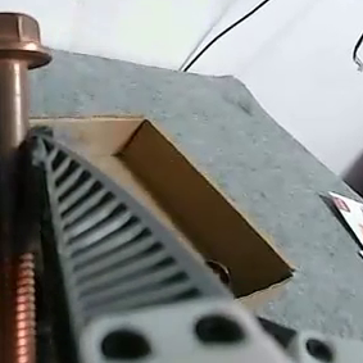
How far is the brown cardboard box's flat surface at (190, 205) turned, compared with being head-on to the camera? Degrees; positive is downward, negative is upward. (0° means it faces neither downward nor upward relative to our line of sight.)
7
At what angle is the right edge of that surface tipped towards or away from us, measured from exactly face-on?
27 degrees towards
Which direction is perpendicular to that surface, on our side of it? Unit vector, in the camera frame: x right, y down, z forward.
[-0.46, 0.07, -0.89]
